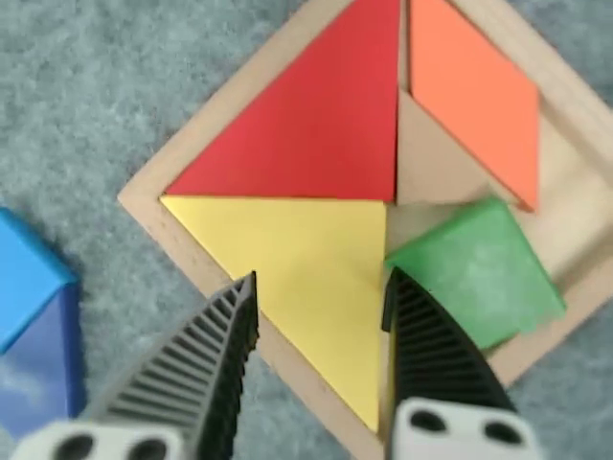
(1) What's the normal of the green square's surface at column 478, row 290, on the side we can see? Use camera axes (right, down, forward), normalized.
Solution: (-0.16, 0.06, -0.98)
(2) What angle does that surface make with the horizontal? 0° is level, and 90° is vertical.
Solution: 4 degrees.
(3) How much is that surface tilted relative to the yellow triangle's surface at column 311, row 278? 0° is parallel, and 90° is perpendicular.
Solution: 4 degrees.
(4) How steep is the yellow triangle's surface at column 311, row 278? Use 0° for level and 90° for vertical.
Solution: 1 degree.
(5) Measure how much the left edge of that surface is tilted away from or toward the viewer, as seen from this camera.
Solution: Away by 5 degrees.
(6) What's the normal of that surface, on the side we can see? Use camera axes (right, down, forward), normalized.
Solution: (-0.09, 0.03, -1.00)
